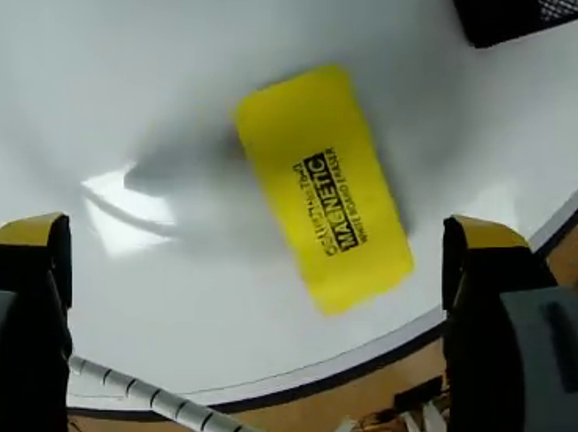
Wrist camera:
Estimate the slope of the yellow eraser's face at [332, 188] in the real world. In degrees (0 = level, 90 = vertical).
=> 4°
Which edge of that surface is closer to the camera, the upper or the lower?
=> The upper edge
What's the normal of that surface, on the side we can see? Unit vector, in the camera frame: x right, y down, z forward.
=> [0.06, 0.30, -0.95]
